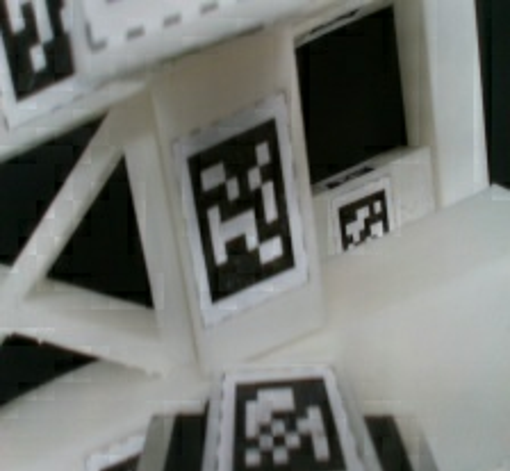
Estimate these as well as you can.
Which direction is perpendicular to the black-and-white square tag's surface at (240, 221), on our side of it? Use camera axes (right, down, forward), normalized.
(0.01, 0.20, -0.98)
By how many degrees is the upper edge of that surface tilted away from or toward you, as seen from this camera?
toward by 10°
